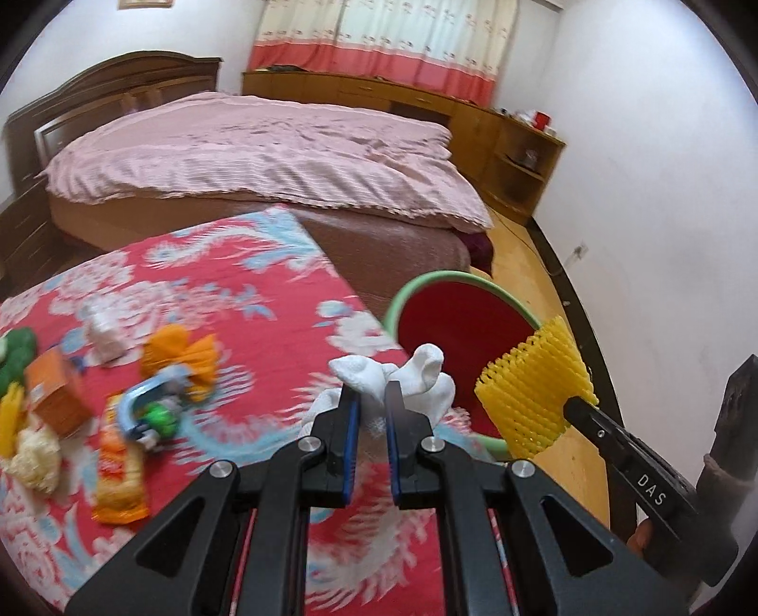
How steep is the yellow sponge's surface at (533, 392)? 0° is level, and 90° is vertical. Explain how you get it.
Normal (right, down, forward): [-0.15, -0.05, -0.99]
Up: [0.21, -0.71, -0.67]
Result: 48°
